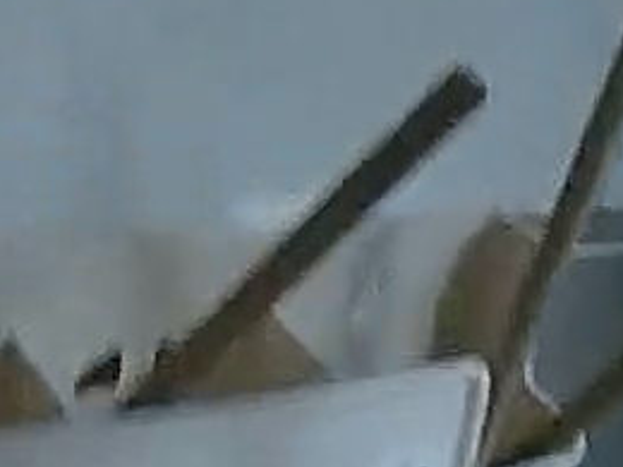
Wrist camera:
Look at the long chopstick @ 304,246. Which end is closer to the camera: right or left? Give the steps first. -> Ends: right 477,77; left 134,419
Axis, left to right (right, down, forward): x=0.65, y=-0.65, z=-0.39
Result: Right
